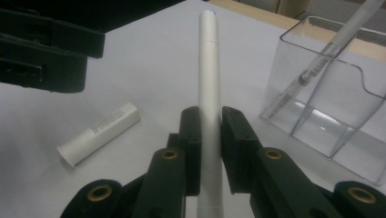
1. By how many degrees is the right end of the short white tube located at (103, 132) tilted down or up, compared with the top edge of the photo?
34 deg up
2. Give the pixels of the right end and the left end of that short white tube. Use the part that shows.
(137, 109) and (64, 158)
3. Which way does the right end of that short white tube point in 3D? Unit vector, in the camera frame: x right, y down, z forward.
[0.69, -0.56, 0.47]
